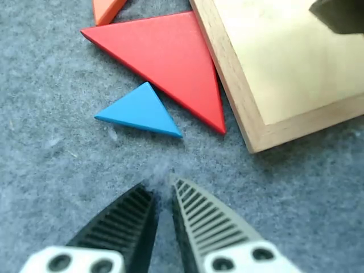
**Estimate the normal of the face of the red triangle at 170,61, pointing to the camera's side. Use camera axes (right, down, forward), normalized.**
(-0.08, -0.12, -0.99)

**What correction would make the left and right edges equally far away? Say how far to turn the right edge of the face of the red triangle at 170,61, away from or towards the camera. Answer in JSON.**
{"turn": "away", "degrees": 7}

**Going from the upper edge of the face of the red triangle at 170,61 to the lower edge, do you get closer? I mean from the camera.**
Yes.

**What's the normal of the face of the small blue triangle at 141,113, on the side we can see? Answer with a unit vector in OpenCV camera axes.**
(-0.09, -0.12, -0.99)

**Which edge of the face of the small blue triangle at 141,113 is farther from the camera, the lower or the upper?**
Upper.

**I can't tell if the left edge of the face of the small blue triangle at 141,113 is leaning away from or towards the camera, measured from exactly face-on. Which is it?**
Away.

